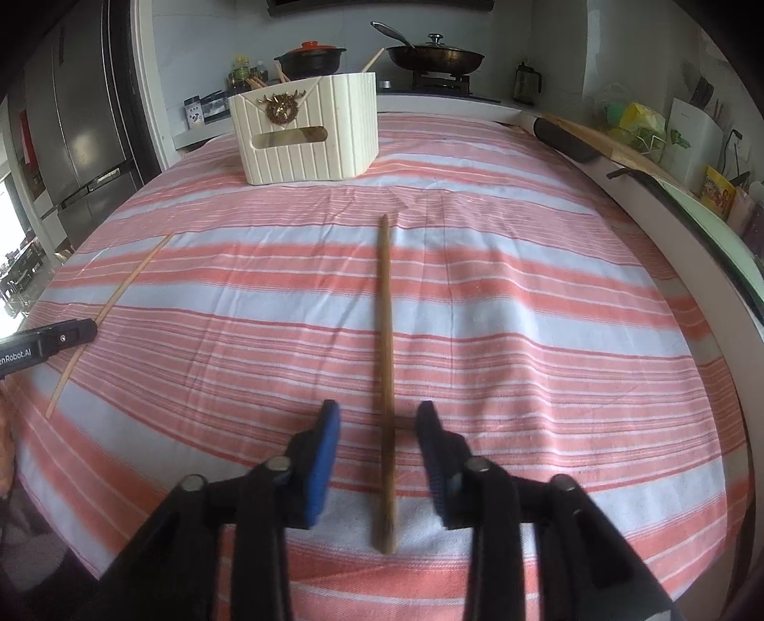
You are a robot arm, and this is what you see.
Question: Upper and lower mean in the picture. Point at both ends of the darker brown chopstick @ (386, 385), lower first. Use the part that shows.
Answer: (388, 553) and (382, 215)

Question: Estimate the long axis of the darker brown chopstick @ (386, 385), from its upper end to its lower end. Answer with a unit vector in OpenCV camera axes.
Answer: x=0.01, y=0.72, z=-0.69

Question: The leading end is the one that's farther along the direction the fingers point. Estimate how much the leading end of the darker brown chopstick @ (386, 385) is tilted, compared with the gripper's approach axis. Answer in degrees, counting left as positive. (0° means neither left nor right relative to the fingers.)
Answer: 0

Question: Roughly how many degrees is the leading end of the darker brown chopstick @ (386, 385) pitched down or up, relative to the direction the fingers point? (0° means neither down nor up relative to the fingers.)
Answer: 35° up

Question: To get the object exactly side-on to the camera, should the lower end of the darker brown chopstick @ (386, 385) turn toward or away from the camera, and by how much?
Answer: turn it 43° away from the camera

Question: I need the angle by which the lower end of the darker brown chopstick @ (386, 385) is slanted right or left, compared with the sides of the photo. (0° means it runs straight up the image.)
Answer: 1° right

